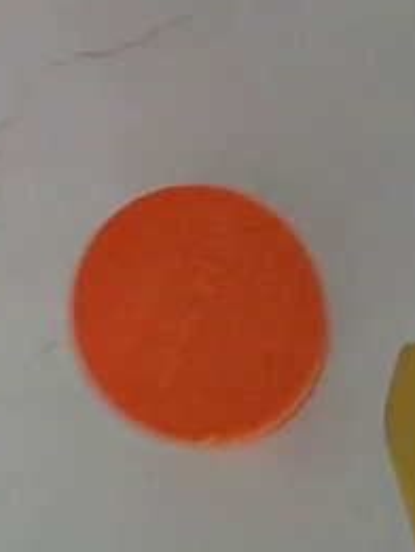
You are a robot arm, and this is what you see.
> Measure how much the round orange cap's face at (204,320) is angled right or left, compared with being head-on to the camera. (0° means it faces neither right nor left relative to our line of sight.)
6° left
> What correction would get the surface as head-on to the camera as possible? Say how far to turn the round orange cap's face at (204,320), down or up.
turn it 8° down
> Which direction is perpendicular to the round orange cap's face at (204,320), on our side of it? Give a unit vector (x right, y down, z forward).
(-0.10, -0.18, -0.98)
